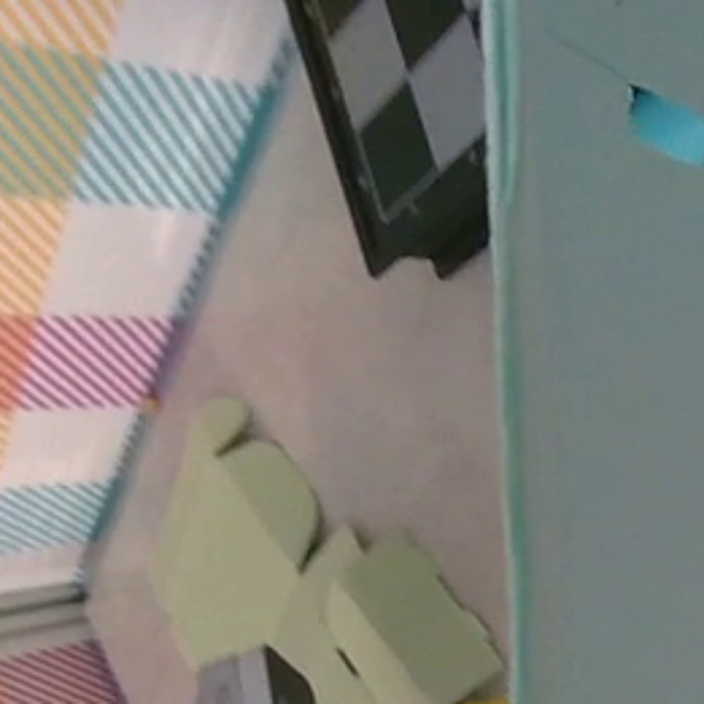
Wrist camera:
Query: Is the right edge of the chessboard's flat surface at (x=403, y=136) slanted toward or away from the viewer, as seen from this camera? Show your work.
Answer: Normal (right, down, forward): [-0.79, 0.03, -0.61]
Result: Toward the viewer.
